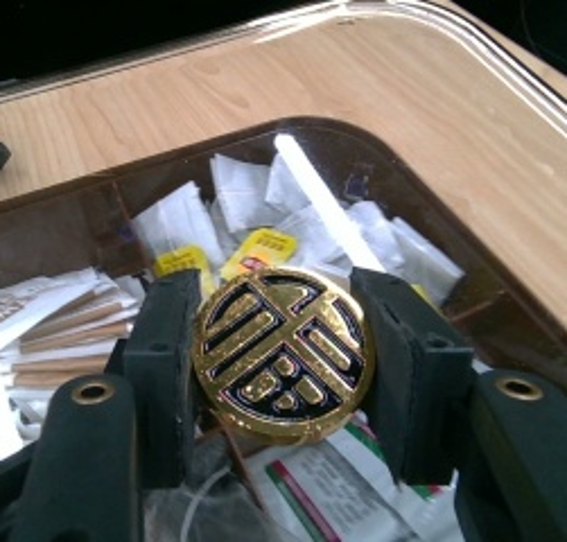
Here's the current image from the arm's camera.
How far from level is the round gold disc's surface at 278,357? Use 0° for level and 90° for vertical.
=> 6 degrees
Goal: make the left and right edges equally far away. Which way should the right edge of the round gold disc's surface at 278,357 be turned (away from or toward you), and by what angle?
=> Turn it toward me by 3 degrees
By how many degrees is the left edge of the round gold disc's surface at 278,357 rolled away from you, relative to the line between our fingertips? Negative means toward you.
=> 2
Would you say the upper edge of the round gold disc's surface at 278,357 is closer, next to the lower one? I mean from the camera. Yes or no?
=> No
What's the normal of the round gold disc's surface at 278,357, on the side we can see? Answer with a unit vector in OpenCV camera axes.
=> (0.06, -0.50, -0.86)
